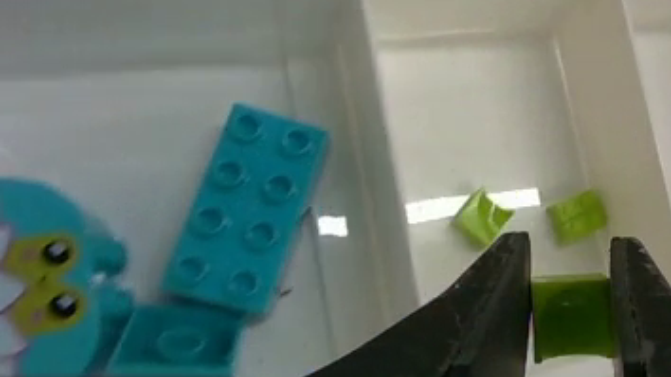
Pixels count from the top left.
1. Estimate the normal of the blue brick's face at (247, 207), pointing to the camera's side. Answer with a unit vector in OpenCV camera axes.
x=-0.03, y=-0.21, z=-0.98
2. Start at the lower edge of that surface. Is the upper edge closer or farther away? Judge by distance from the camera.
Farther away
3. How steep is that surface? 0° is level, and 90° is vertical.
4°
